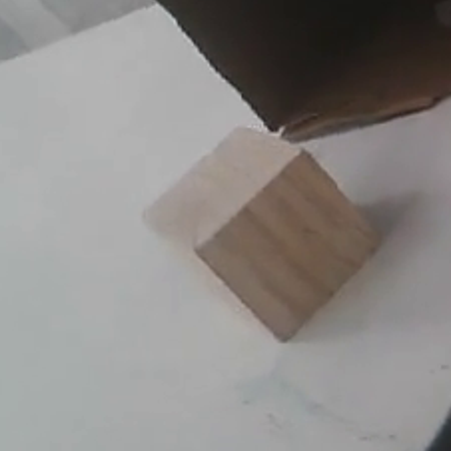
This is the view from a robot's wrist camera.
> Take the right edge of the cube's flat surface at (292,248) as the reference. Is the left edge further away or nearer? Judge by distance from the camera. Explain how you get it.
Normal (right, down, forward): x=0.45, y=0.24, z=-0.86
Result: Nearer
